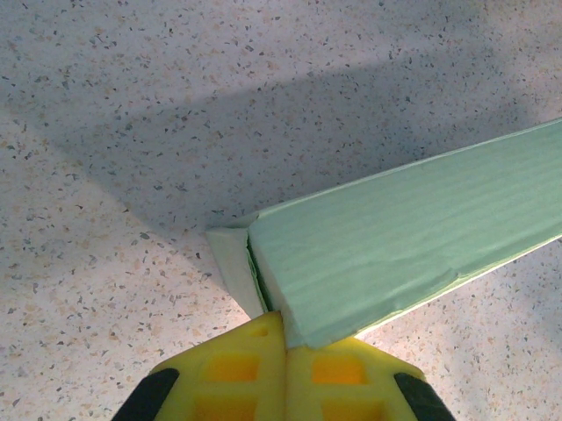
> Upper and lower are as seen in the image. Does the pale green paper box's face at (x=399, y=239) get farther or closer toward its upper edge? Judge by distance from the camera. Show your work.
Normal (right, down, forward): x=0.16, y=-0.52, z=-0.84
Result: Farther.
